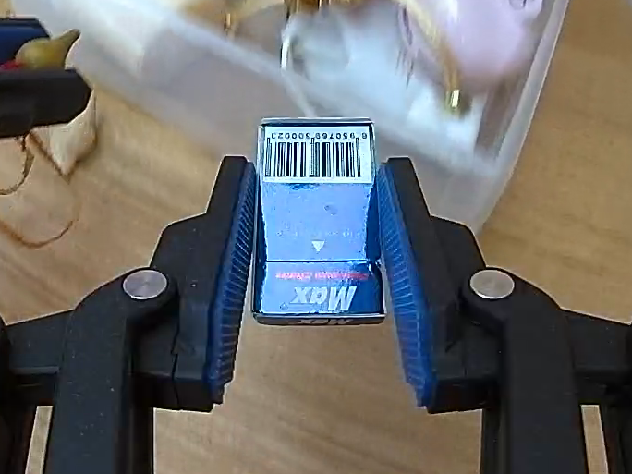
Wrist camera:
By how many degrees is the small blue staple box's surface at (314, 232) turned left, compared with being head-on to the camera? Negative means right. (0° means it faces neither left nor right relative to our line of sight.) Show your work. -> Normal (right, down, forward): [-0.04, -0.23, -0.97]
Result: 2
